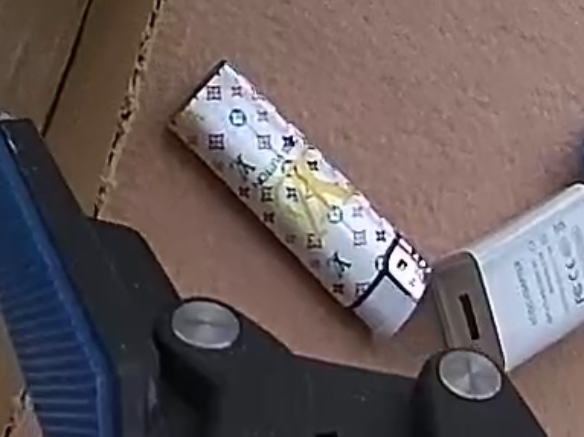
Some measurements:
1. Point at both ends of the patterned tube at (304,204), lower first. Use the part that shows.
(410,317) and (193,92)
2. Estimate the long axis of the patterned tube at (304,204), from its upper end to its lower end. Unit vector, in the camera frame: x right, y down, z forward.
x=0.70, y=0.69, z=0.17
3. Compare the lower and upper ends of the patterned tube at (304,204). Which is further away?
Lower
